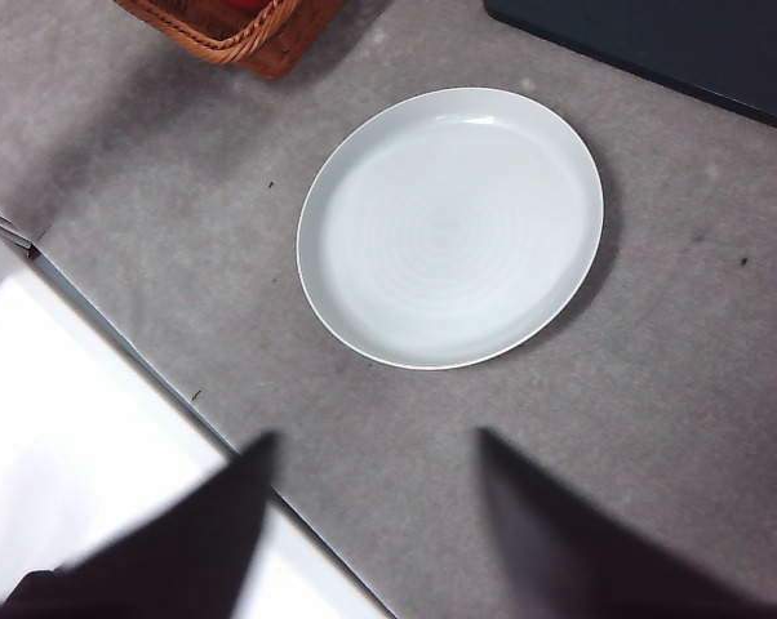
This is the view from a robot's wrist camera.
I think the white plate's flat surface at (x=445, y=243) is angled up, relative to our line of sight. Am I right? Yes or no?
Yes.
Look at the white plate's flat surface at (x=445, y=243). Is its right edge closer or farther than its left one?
Closer.
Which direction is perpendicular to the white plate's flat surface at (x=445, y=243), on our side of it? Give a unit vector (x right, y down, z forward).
(-0.30, -0.31, -0.90)
